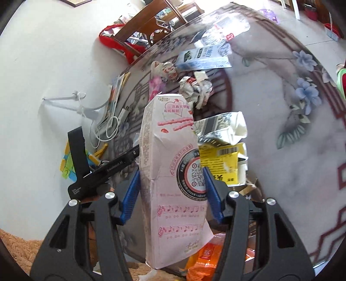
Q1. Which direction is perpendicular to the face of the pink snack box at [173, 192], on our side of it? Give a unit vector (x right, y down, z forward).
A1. [0.20, -0.29, -0.94]

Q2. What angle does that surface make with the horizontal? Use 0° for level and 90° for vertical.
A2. 49°

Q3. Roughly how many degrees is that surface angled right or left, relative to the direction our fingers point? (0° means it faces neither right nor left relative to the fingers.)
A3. Right by 13°

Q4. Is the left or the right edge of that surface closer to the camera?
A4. The left edge

